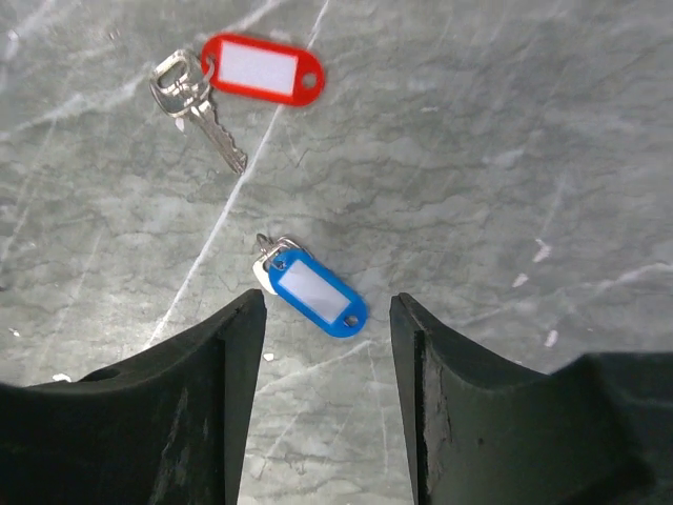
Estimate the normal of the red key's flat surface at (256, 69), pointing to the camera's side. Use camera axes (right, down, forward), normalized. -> x=0.00, y=0.24, z=-0.97
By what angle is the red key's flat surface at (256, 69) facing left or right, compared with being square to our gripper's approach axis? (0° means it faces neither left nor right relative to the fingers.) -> Right by 2°.
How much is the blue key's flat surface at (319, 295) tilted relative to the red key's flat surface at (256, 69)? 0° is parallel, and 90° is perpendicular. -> 5°.
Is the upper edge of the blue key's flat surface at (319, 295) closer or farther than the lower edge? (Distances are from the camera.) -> Closer.
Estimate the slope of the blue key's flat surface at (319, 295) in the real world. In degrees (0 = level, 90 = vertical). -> 2°.
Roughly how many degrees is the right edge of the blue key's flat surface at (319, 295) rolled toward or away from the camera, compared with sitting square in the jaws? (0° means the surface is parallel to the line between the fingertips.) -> Away from the camera by 2°.
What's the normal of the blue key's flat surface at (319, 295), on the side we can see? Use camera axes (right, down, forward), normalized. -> x=0.01, y=0.16, z=-0.99
